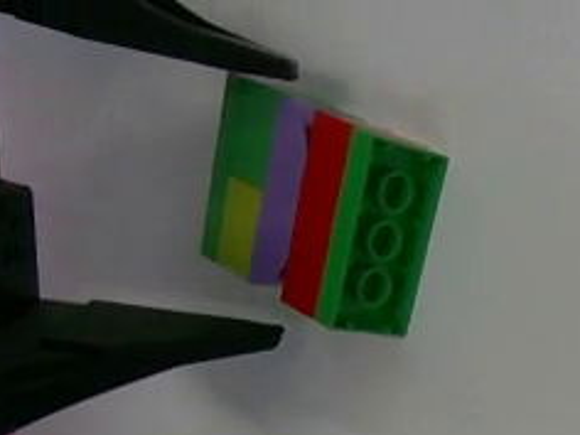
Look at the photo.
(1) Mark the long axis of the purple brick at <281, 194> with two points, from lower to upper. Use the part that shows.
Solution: <264, 285> and <299, 99>
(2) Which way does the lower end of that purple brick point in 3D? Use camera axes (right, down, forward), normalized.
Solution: (-0.24, 0.95, 0.19)
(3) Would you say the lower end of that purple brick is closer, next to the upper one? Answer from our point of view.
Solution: No
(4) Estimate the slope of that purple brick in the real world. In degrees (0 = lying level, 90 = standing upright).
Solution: 1°
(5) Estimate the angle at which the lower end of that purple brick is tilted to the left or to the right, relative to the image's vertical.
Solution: Left by 11°
